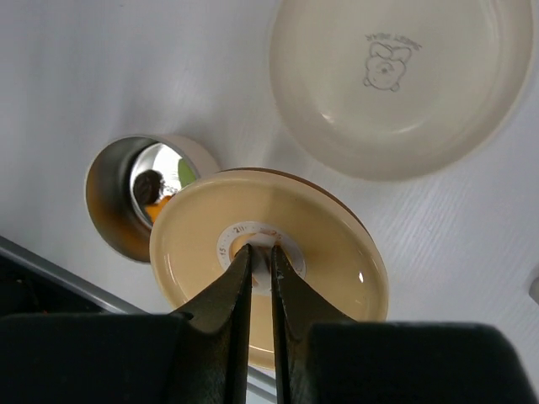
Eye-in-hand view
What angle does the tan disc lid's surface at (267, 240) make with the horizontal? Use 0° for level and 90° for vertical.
12°

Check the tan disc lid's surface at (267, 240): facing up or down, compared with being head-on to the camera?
Down

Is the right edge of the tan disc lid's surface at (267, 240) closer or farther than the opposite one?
Closer

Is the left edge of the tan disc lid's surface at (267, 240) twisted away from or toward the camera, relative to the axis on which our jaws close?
Away from the camera

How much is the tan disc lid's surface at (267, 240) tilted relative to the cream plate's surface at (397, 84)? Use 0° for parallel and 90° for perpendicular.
13°

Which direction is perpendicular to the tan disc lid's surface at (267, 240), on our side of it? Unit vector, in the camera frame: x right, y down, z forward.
(-0.19, 0.42, -0.89)

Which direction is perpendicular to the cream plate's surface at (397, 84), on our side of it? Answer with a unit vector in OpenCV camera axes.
(-0.20, 0.20, -0.96)

